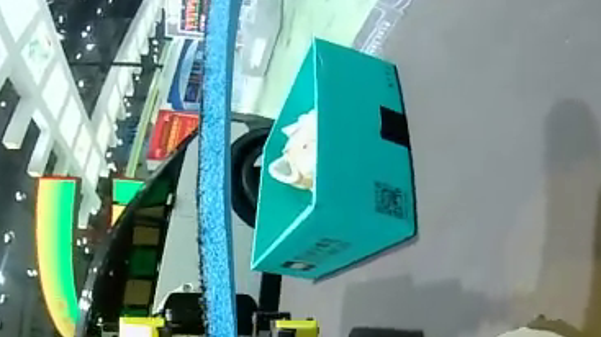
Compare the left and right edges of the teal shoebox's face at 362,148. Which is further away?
right

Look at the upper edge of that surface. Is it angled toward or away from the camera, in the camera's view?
away

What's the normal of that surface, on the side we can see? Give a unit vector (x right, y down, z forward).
(0.33, -0.45, -0.83)

